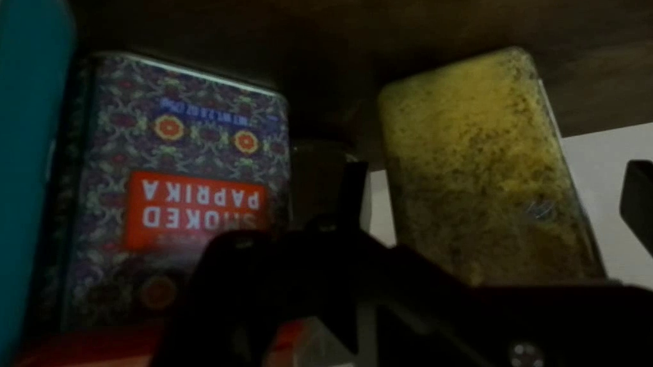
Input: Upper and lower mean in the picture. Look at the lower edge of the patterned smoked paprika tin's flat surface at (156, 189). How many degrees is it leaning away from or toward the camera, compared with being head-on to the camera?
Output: Toward the camera by 15 degrees.
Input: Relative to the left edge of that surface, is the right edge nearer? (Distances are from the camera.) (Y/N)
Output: N
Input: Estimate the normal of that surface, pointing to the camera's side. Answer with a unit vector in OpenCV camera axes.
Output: (0.57, -0.26, -0.78)
